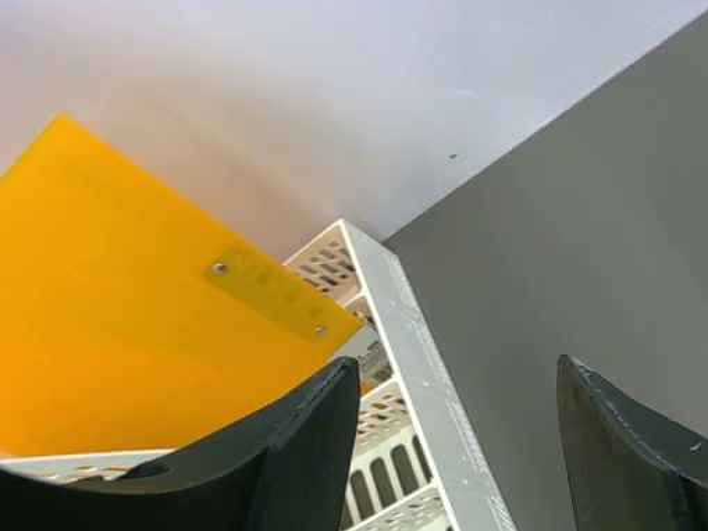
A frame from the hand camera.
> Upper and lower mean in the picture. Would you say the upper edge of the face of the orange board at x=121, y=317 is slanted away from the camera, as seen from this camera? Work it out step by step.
Normal (right, down, forward): x=0.14, y=0.54, z=-0.83
Result: No.
